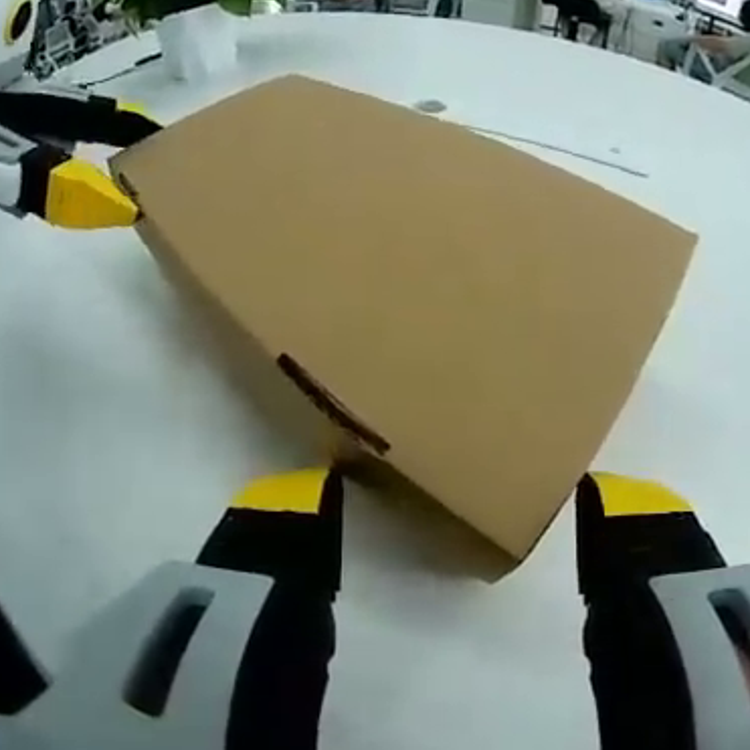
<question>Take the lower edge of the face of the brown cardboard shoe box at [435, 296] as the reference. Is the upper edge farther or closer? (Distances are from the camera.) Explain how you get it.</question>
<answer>Normal (right, down, forward): x=-0.11, y=-0.49, z=-0.86
Result: farther</answer>
